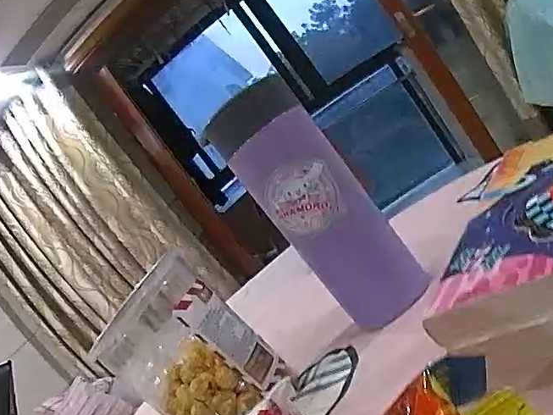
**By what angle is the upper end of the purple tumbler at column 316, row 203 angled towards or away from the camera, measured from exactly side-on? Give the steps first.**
Ends: upper column 234, row 95; lower column 401, row 313
Axis, lower to upper (right, down, forward): [-0.63, -0.77, 0.00]
Result: towards by 3 deg

